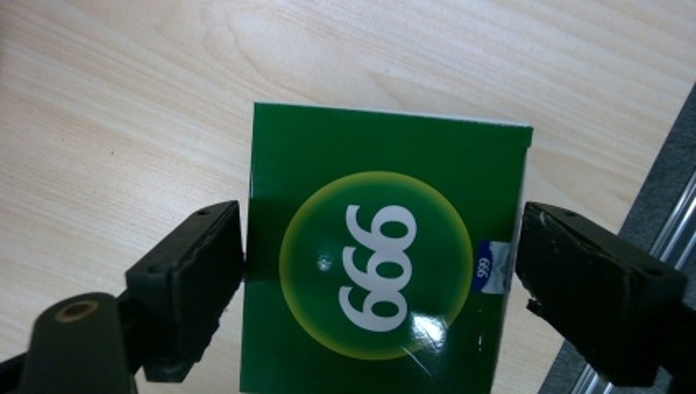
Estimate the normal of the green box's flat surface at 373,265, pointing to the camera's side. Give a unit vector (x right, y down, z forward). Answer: x=-0.02, y=0.10, z=-0.99
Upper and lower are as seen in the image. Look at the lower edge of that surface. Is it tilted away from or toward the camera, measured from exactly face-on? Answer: Away.
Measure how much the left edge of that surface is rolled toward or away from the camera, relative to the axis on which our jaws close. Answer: 2° away.
